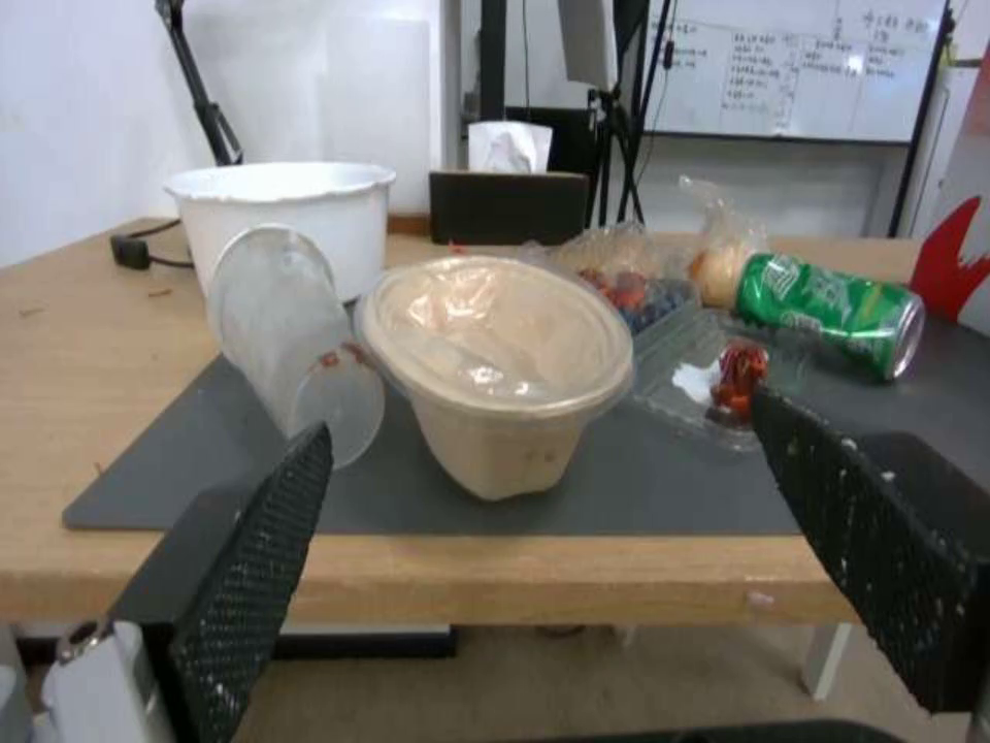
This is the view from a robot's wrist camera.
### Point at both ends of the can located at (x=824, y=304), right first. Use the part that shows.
(x=920, y=338) and (x=741, y=275)

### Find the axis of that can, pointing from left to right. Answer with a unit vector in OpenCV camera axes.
x=0.44, y=0.34, z=-0.83

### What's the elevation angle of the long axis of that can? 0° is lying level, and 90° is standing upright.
4 deg

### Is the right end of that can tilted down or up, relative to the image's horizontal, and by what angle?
down by 19 deg

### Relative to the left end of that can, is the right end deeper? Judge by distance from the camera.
no

